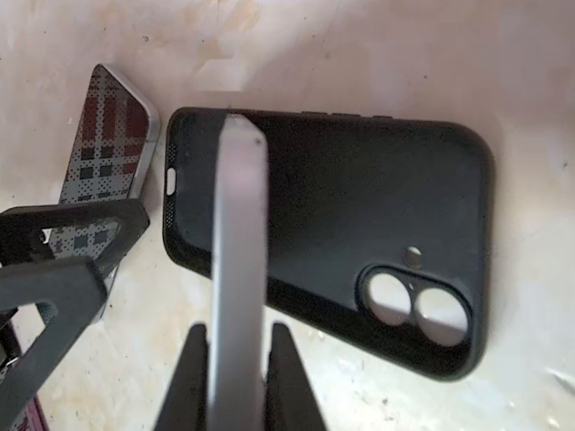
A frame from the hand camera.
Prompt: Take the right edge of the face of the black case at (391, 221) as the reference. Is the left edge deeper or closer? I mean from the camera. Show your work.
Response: Normal (right, down, forward): x=-0.57, y=0.23, z=-0.79
Result: Deeper

